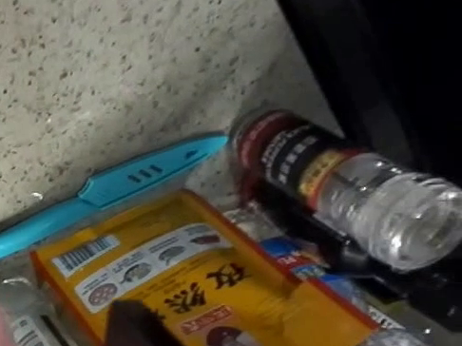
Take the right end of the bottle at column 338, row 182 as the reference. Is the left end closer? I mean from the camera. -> nope
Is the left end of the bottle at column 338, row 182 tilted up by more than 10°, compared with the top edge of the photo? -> yep
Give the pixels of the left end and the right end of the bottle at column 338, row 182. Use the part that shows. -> column 238, row 121 and column 452, row 251
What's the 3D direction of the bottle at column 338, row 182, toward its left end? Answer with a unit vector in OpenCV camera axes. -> [-0.63, -0.50, 0.60]
